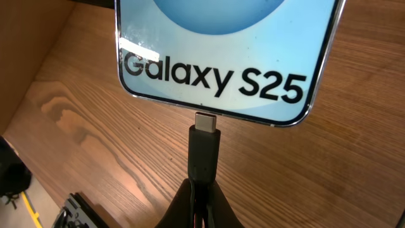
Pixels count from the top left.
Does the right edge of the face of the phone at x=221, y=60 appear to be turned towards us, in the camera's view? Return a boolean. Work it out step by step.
Normal (right, down, forward): [-0.25, 0.26, -0.93]
Result: True
